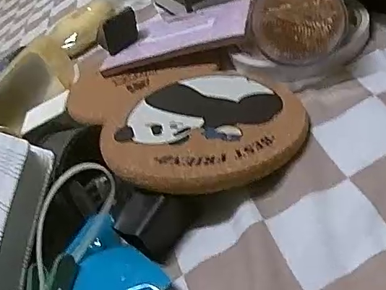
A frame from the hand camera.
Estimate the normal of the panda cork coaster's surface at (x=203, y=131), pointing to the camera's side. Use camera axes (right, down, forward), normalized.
[-0.08, -0.83, -0.56]
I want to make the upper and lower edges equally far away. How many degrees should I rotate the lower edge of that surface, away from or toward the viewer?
turn it away from the viewer by 58 degrees
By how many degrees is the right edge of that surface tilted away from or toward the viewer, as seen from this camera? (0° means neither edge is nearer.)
toward by 6 degrees
